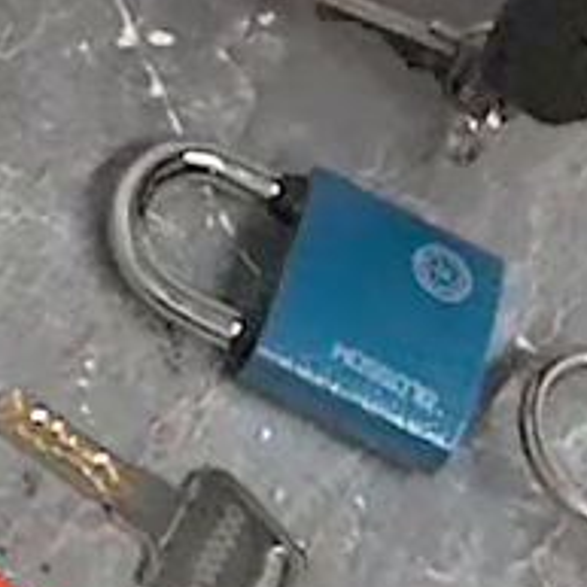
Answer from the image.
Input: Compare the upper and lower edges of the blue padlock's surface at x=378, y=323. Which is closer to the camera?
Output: lower
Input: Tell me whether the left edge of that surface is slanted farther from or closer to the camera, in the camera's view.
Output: closer
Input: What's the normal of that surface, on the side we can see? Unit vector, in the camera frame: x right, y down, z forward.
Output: [0.32, -0.43, -0.84]
